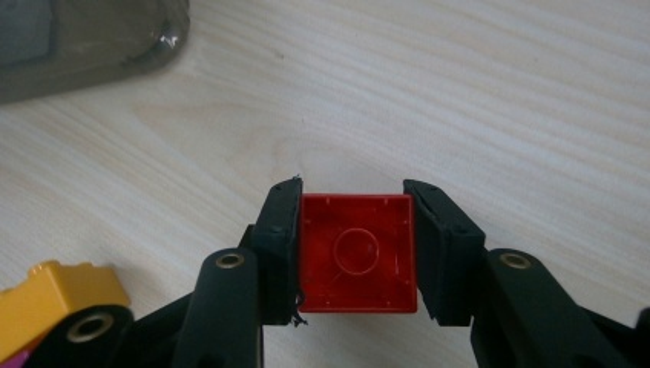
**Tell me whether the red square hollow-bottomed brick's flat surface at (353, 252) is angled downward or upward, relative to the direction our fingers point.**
upward

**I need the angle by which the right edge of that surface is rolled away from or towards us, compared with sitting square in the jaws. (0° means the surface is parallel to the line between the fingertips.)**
3° towards us

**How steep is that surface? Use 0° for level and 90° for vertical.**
3°

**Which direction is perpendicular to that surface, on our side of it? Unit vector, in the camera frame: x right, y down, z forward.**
(-0.04, -0.24, -0.97)

